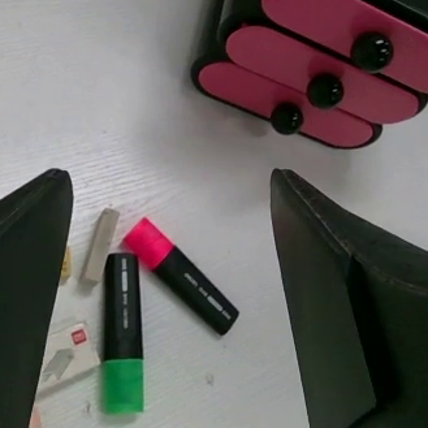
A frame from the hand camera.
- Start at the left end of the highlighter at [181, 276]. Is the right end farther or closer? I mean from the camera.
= farther
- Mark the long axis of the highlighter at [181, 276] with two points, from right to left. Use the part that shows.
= [231, 327] and [132, 228]
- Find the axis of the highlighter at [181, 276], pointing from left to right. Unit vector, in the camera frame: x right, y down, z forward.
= [0.71, 0.70, 0.14]
